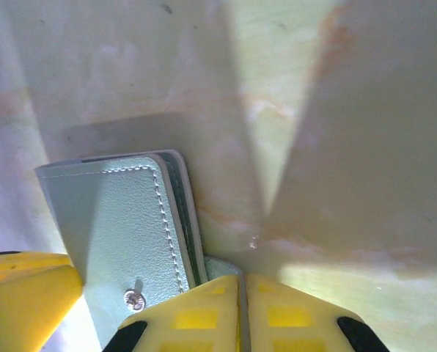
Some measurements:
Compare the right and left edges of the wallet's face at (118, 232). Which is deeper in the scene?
The left edge.
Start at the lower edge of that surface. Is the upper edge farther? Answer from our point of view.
No.
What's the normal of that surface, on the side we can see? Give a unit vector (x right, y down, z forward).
[-0.48, 0.30, -0.82]
